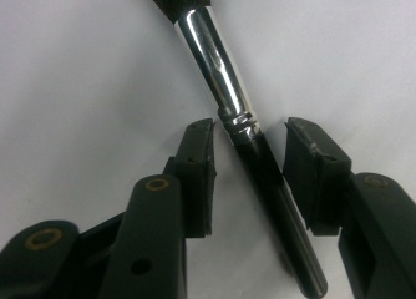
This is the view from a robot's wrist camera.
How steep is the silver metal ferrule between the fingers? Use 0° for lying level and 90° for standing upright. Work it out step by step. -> Ends: upper x=190, y=11; lower x=250, y=141
Axis, lower to upper (right, down, forward): (-0.45, -0.87, -0.21)
Up: (-0.07, 0.22, -0.97)
Result: 2 degrees
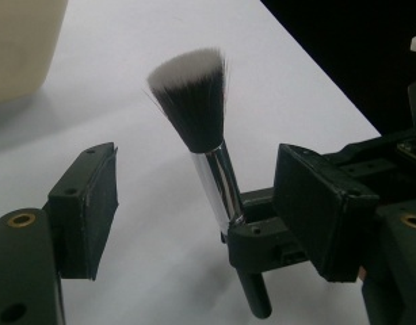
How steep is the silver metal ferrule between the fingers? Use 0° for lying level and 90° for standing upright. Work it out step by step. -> Ends: upper x=208, y=147; lower x=234, y=231
Axis, lower to upper (right, down, forward): (-0.26, -0.81, -0.53)
Up: (0.57, -0.46, -0.68)
Result: 36 degrees
